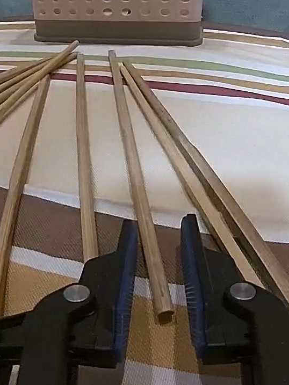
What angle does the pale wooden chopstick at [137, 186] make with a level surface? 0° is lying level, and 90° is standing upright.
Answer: 1°
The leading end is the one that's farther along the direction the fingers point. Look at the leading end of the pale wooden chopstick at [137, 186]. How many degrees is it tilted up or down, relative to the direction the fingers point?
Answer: 22° up
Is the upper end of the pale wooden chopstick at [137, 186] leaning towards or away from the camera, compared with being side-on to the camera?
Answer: Away
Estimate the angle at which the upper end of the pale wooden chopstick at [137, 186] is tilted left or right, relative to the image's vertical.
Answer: 12° left
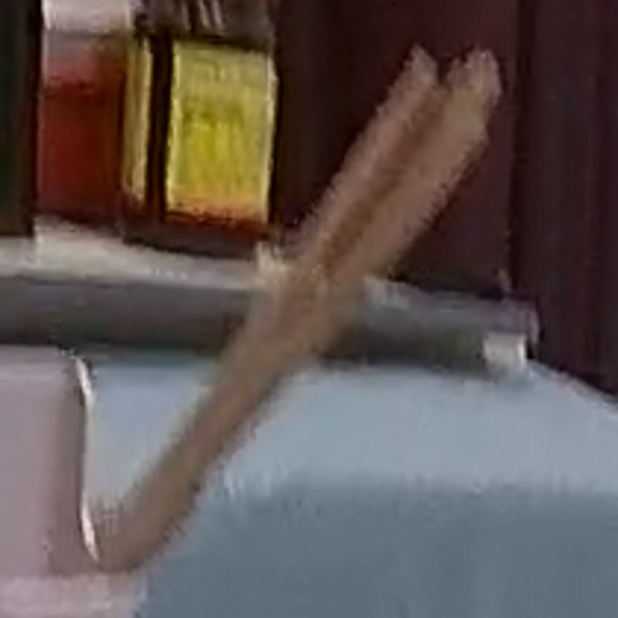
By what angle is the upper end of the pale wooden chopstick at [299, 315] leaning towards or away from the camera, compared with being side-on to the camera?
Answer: 11° towards
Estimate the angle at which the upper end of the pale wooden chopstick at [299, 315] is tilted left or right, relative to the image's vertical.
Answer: 37° right
